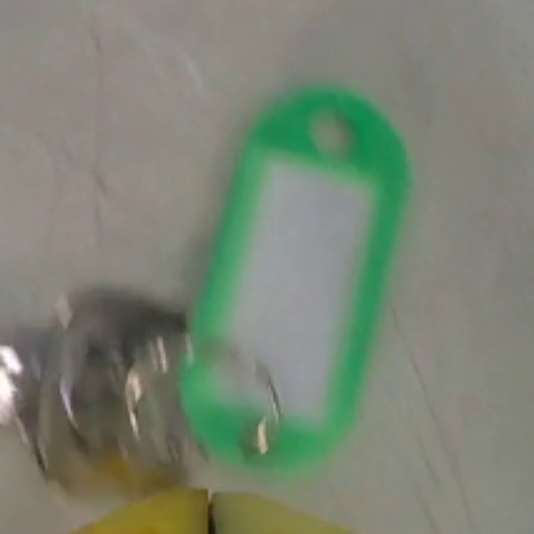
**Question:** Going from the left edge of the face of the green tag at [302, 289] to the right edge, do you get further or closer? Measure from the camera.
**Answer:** Further.

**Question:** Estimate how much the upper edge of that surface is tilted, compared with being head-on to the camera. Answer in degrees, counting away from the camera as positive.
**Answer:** 2

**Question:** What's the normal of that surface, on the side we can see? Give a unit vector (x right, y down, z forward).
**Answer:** [0.15, -0.06, -0.99]

